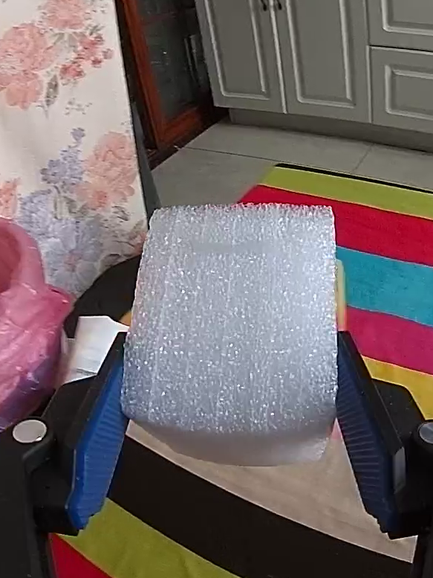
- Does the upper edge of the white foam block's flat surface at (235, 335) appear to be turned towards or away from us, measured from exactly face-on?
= away
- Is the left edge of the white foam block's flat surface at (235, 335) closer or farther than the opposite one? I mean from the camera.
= farther
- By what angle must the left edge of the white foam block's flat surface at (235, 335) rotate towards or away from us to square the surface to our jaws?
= turn it 10 degrees towards us
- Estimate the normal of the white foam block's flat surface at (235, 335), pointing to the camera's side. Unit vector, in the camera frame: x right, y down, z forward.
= (-0.20, -0.43, -0.88)
